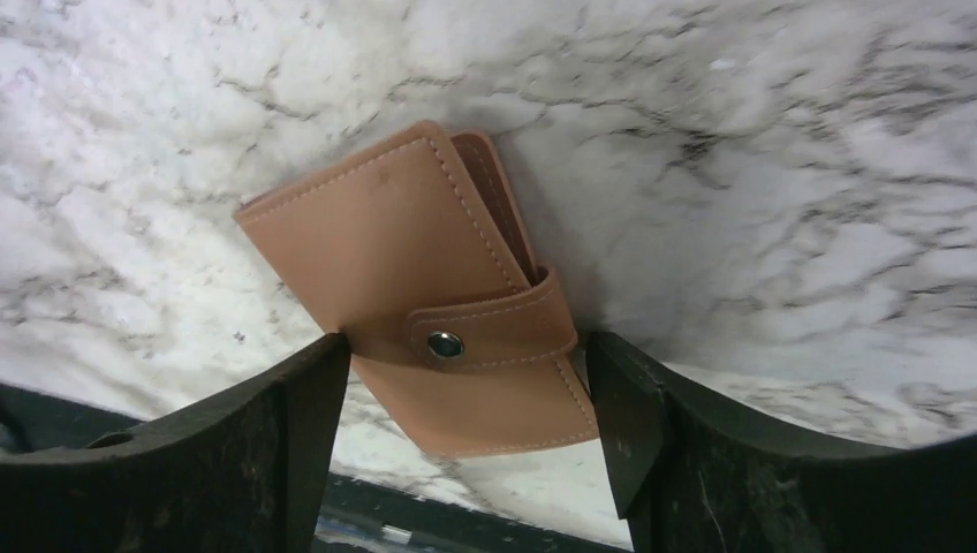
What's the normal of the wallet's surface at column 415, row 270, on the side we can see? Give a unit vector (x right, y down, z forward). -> x=-0.18, y=0.61, z=-0.77
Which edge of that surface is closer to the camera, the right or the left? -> Right
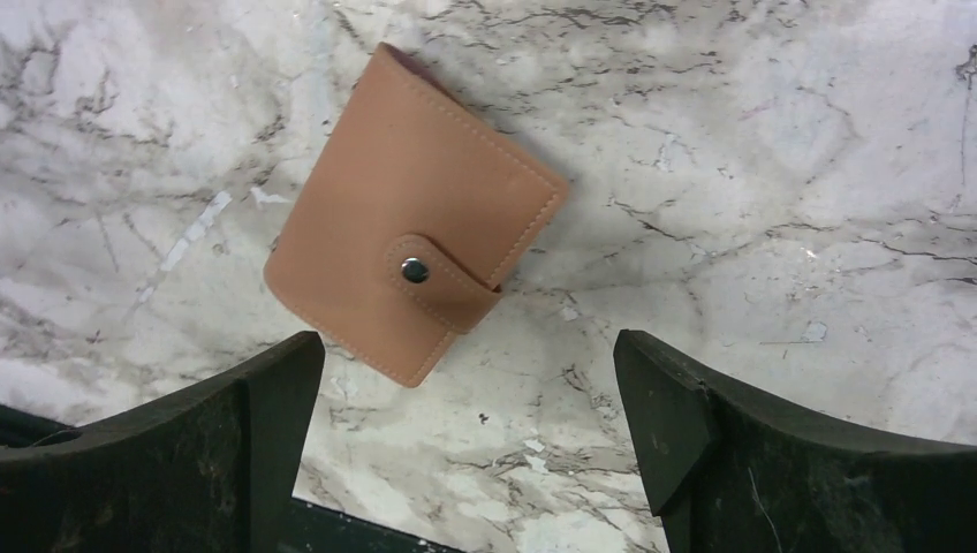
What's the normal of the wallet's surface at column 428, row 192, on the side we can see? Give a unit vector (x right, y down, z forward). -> x=-0.26, y=0.38, z=-0.89
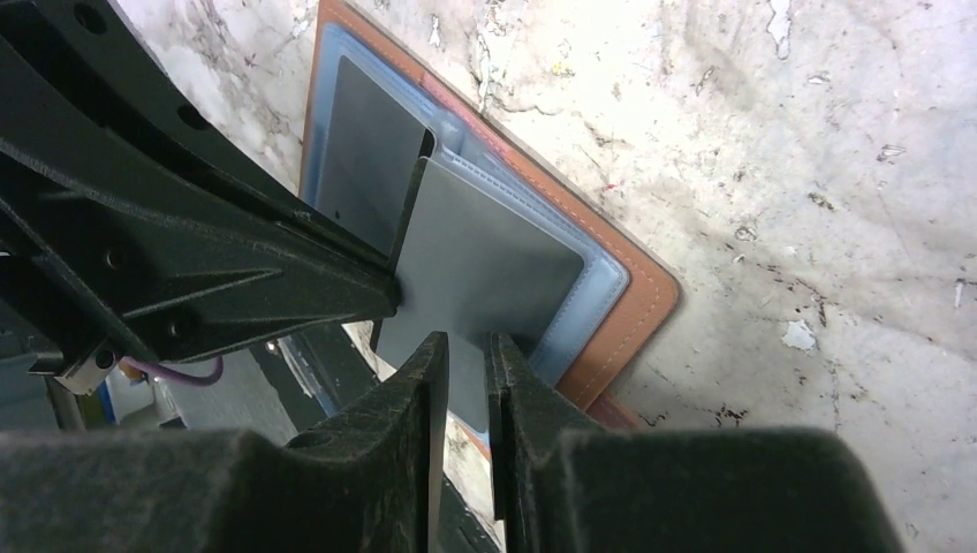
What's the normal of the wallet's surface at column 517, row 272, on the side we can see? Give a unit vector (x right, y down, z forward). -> x=-0.55, y=0.29, z=-0.79
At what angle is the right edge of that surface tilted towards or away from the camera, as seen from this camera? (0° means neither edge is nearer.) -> 31 degrees towards
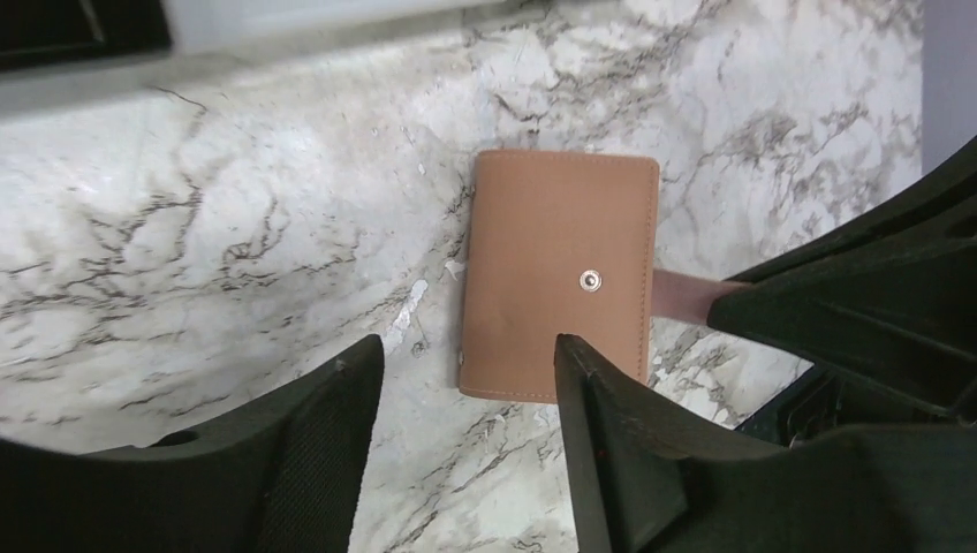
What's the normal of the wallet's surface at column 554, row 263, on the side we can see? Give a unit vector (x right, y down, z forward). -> x=-0.10, y=-0.01, z=-1.00
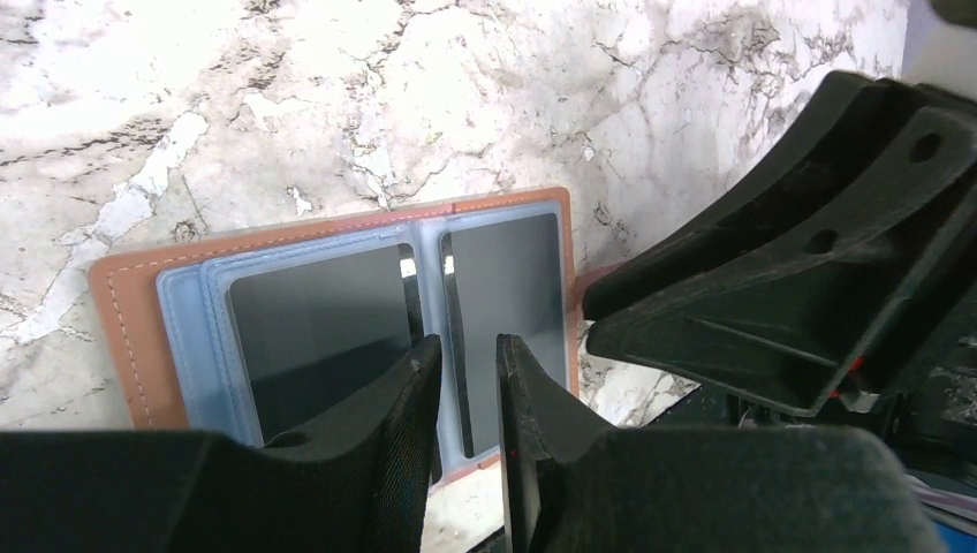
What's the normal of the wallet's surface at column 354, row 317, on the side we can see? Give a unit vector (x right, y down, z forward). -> x=0.63, y=0.13, z=-0.77
